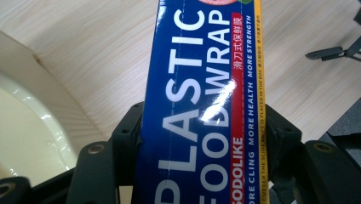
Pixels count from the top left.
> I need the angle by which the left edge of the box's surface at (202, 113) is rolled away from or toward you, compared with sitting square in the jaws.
0 deg
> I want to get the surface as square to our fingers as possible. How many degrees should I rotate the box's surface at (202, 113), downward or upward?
turn it downward by 33 deg
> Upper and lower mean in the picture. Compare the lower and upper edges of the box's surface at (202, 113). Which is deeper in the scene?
the upper edge
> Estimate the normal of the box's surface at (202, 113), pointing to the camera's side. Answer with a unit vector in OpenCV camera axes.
(0.00, -0.26, -0.97)
